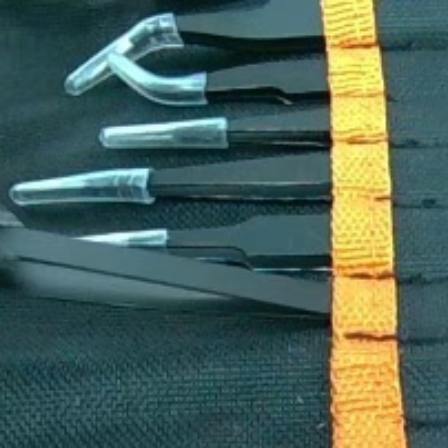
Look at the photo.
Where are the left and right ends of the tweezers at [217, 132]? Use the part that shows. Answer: [100, 138] and [330, 127]
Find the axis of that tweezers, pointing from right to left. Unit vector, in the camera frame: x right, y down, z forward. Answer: [-0.98, 0.07, 0.19]
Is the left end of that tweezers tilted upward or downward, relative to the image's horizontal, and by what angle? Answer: 3° down
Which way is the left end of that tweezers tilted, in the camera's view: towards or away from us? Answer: away
